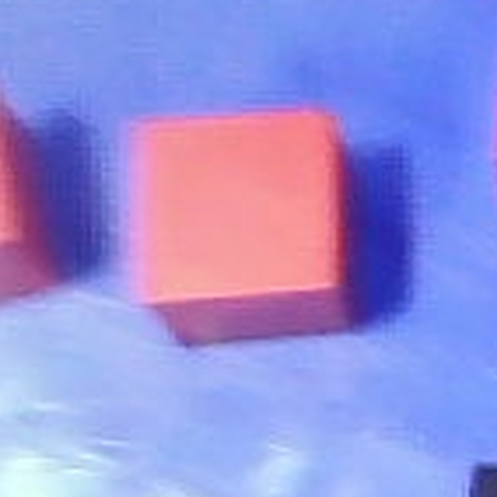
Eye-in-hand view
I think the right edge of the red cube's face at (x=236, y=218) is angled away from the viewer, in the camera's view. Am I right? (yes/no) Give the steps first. Normal (right, down, forward): (-0.14, -0.27, -0.95)
Result: No
